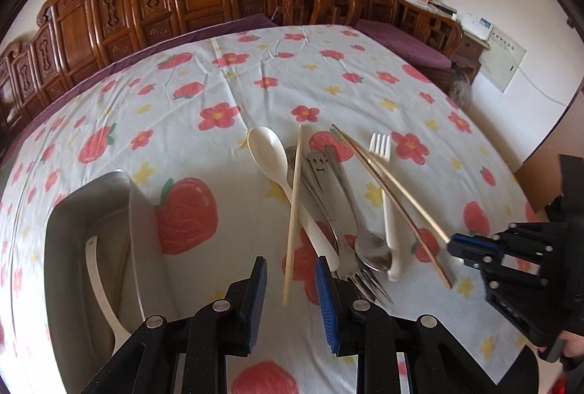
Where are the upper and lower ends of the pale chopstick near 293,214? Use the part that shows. 301,124 and 285,304
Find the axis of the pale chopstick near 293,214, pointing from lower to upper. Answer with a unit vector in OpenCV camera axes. x=0.08, y=-0.87, z=0.49
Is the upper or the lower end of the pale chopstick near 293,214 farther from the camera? upper
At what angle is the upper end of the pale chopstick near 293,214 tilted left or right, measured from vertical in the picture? 5 degrees right
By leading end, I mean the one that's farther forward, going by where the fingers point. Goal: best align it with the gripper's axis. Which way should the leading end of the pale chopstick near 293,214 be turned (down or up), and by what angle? turn it 48 degrees down
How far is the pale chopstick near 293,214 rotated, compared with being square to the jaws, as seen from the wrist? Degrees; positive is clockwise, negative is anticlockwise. 6
